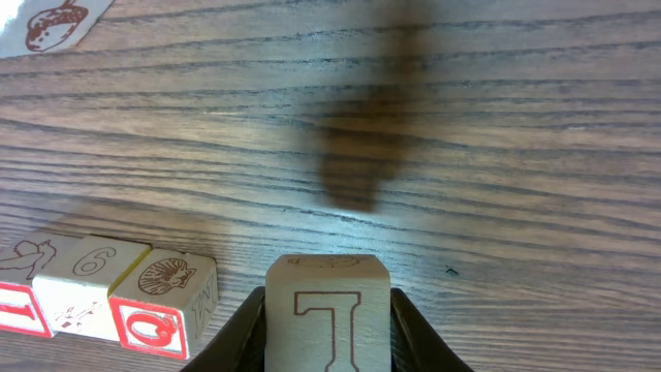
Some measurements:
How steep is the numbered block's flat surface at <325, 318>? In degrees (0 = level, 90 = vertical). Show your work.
Normal (right, down, forward): x=0.07, y=-0.05, z=-1.00
Up: x=-0.12, y=0.46, z=-0.88
Result: 32 degrees
